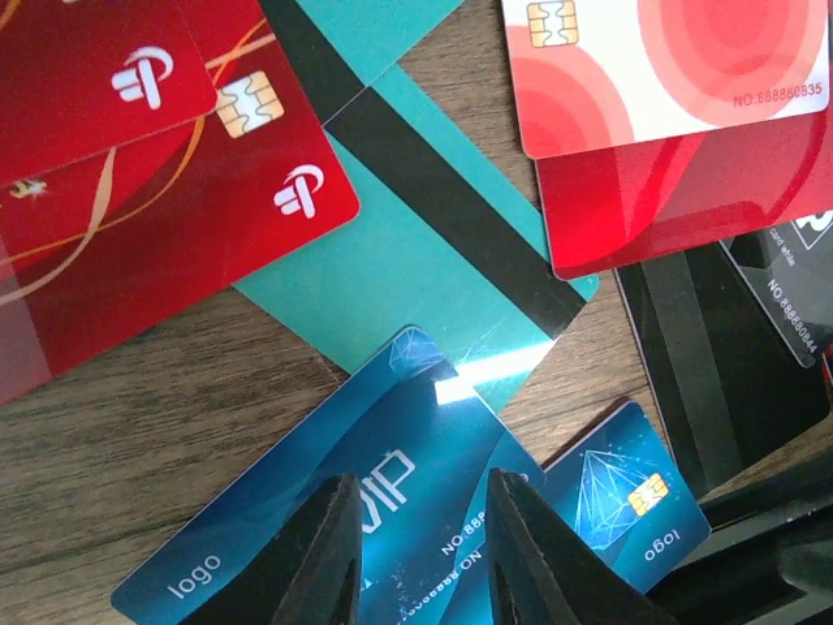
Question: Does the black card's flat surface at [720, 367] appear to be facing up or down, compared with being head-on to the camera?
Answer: down

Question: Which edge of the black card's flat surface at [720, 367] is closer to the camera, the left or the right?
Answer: left

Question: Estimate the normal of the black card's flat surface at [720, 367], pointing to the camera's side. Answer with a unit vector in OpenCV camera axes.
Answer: (0.25, 0.16, -0.95)

